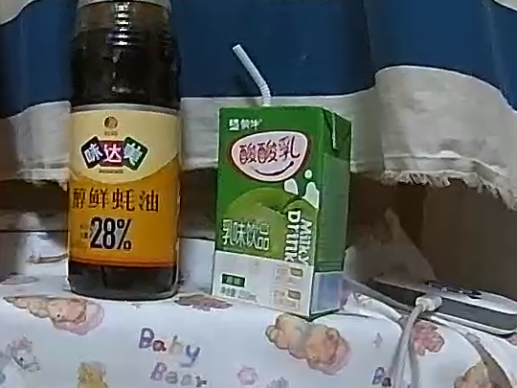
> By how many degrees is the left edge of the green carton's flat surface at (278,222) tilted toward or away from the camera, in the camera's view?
29° away from the camera
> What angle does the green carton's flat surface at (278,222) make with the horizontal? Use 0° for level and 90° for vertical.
90°
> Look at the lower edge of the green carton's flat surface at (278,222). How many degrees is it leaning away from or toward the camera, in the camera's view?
3° toward the camera
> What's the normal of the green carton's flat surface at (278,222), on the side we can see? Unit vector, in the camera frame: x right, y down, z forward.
[-0.52, -0.08, -0.85]
